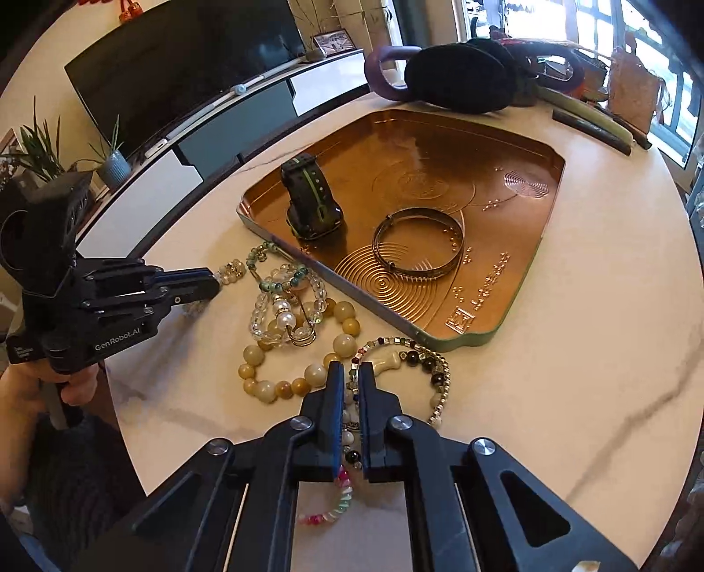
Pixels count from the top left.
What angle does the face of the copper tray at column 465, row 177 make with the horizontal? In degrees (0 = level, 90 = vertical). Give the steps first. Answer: Normal (right, down, forward): x=-0.23, y=-0.56, z=-0.80
Up: x=-0.22, y=-0.56, z=-0.80
Result: 1°
